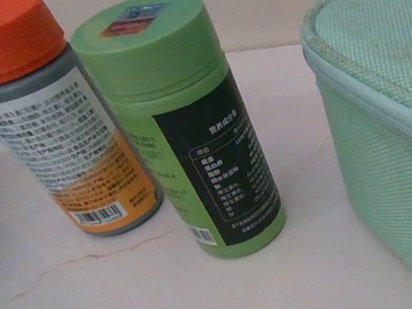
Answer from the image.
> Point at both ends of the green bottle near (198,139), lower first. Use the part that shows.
(256,250) and (127,1)
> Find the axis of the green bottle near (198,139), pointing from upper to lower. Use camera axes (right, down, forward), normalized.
[0.37, 0.78, 0.51]
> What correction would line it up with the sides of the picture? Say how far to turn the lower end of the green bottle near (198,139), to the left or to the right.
turn it to the left by 27 deg
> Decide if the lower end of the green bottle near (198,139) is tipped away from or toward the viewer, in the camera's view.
away from the viewer
